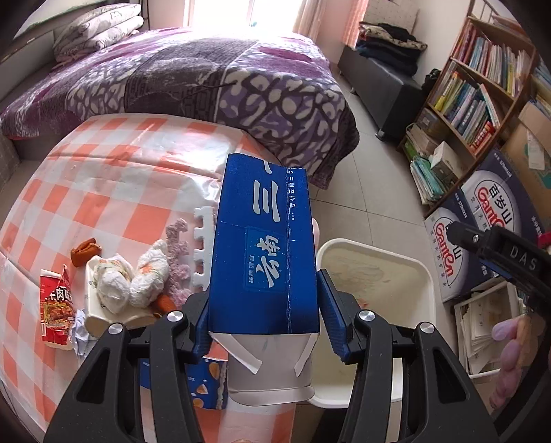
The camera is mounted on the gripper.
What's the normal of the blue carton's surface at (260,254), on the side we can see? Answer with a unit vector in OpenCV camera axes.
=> (0.29, -0.42, -0.86)
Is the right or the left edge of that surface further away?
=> Right
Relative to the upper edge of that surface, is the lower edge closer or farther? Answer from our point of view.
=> Closer
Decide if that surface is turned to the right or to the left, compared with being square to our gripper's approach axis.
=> Right
